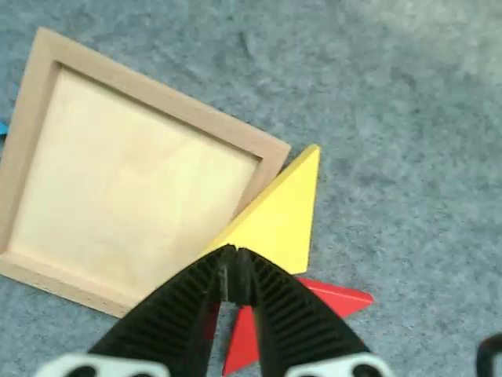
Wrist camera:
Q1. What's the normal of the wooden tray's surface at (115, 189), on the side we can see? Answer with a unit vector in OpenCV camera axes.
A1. (-0.02, 0.30, -0.95)

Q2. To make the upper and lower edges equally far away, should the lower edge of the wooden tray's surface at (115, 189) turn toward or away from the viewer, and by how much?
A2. Turn it toward the viewer by 19°.

